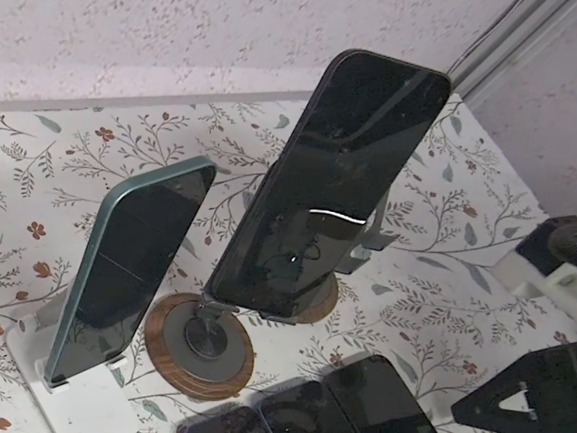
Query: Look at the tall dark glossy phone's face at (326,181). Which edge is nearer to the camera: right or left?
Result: the left edge
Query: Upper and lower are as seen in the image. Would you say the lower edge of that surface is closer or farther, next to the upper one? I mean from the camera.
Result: farther
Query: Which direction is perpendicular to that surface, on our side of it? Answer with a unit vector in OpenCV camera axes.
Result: [0.40, 0.44, -0.80]
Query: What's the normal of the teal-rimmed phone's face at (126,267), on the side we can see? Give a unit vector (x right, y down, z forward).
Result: [0.69, 0.64, -0.35]
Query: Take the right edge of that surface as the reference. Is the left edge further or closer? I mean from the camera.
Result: closer
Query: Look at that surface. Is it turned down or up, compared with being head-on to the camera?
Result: down
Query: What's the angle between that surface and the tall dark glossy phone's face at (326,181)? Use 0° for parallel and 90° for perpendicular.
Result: 33°
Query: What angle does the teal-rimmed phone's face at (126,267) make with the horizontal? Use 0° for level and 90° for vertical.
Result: 80°
